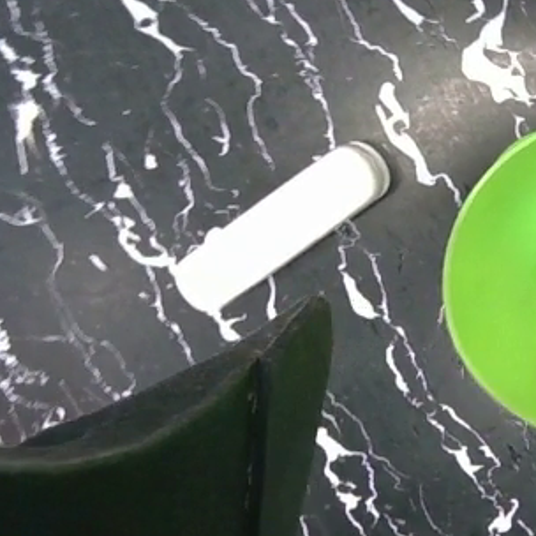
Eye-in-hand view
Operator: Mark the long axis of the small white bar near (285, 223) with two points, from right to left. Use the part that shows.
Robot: (379, 154) and (186, 298)
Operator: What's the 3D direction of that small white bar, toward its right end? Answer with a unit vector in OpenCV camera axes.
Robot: (0.73, -0.56, -0.39)
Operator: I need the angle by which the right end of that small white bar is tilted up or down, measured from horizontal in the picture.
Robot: 37° up.
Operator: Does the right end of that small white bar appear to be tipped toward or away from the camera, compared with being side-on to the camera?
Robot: Toward.
